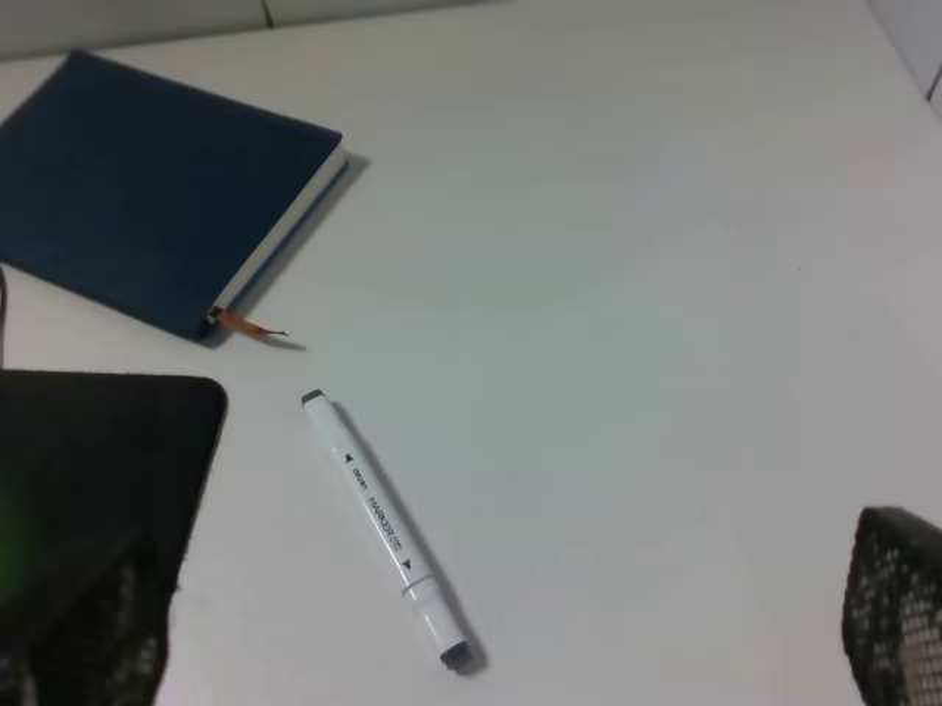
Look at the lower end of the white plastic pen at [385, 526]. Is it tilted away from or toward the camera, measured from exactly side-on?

toward

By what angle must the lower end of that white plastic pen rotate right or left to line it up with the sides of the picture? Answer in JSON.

{"turn": "left", "degrees": 29}

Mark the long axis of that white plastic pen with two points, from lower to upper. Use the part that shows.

[462, 667] and [312, 392]

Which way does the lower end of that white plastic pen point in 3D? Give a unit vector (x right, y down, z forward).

(0.49, 0.71, -0.50)

